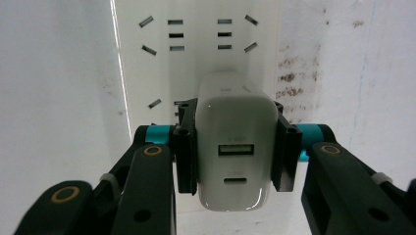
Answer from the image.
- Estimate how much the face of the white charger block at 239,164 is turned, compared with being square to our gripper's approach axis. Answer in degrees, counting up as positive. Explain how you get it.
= Normal (right, down, forward): (0.06, 0.31, -0.95)
Fingers: (-0.01, -0.31, 0.95)
Result: 0
